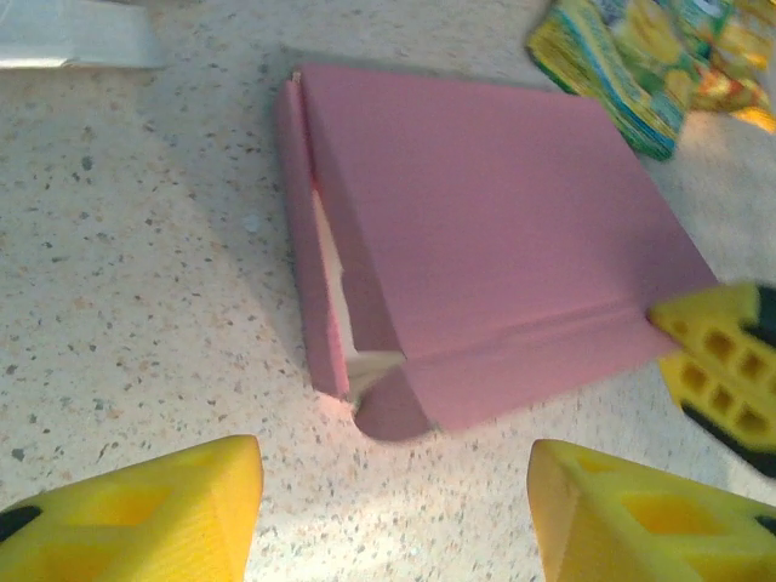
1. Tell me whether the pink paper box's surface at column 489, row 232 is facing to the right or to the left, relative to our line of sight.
Right.
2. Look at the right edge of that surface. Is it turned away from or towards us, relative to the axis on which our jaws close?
Away.
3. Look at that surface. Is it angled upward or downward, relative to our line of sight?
Up.
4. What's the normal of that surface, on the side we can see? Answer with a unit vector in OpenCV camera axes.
(0.37, -0.46, -0.81)
